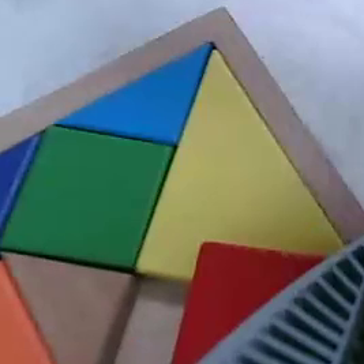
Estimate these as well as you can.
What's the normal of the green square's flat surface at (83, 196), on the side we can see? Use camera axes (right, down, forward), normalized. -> [-0.26, -0.29, -0.92]
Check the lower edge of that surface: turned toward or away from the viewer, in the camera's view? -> toward the viewer
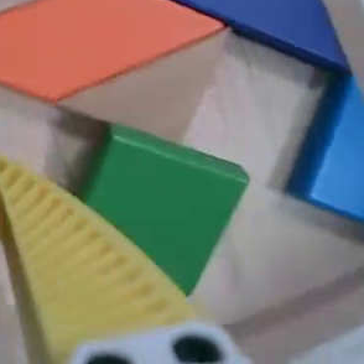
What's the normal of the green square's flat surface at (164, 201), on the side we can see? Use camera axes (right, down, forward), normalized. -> [0.24, 0.38, -0.89]
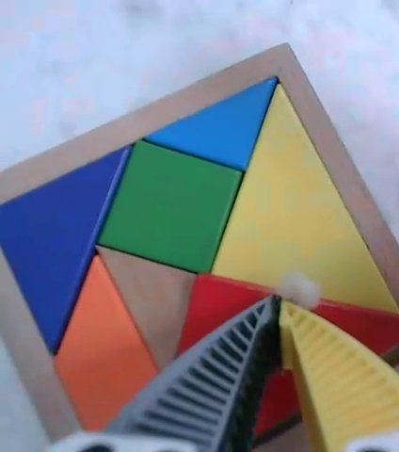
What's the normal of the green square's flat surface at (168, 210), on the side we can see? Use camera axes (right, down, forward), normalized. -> [-0.15, -0.09, -0.98]
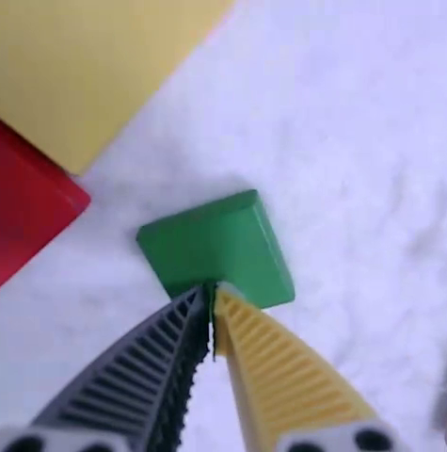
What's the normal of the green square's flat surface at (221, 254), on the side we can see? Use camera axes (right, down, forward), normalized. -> [-0.10, 0.54, -0.84]
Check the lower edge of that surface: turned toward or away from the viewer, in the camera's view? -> away from the viewer
